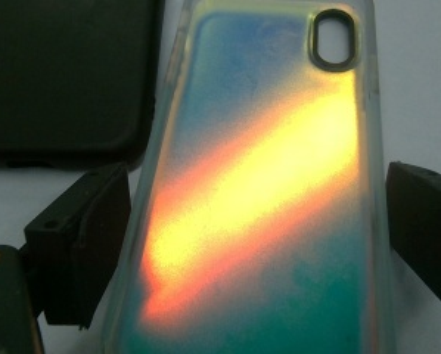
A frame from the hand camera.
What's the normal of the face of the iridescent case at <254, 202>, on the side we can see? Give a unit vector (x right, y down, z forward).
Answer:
[-0.06, -0.41, -0.91]
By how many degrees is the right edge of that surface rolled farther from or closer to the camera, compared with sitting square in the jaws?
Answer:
Closer by 3°
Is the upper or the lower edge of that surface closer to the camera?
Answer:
Lower
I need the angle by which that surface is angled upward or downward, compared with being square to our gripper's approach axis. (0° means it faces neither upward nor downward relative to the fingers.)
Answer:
Up by 43°
